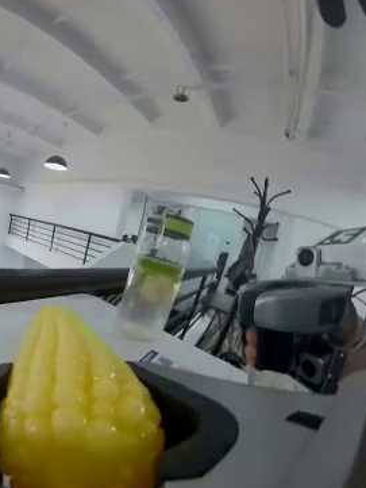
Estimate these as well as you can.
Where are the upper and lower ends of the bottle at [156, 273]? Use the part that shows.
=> [173, 204] and [135, 338]
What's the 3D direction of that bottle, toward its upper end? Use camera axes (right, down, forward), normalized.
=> [0.25, -0.97, 0.04]
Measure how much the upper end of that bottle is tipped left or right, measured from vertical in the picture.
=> right by 16°
